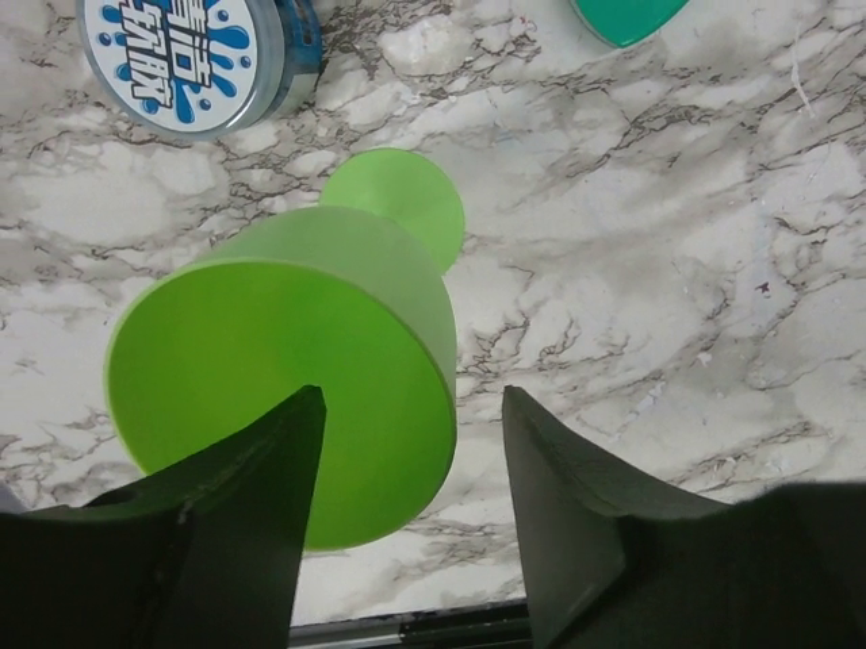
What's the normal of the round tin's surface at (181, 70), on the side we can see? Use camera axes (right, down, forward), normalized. x=-0.09, y=0.45, z=-0.89
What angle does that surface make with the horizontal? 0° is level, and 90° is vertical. 0 degrees.
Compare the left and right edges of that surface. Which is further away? Left.
